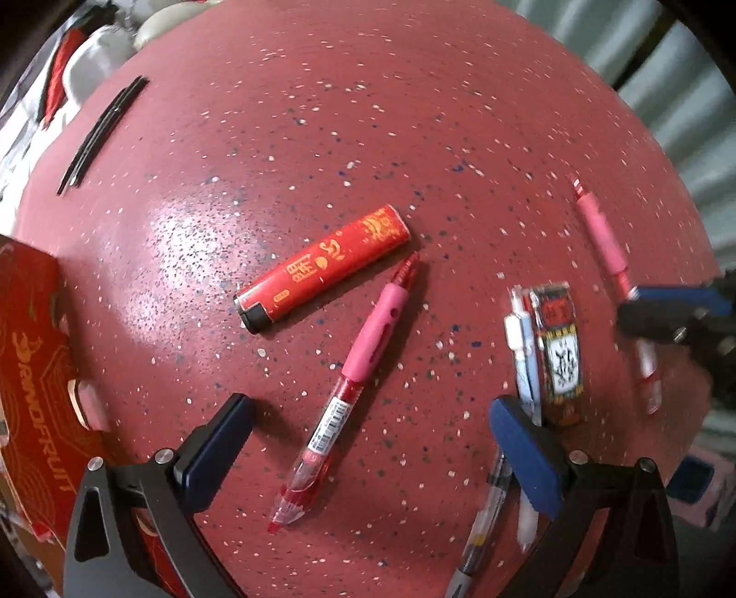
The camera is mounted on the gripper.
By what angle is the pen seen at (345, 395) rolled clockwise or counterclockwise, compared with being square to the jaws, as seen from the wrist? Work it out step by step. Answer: Ends: upper (414, 251); lower (274, 534)
Axis, lower to upper (right, down, forward): [0.43, -0.89, 0.11]
Fingers: [-0.01, -0.23, 0.97]
Result: 27 deg clockwise
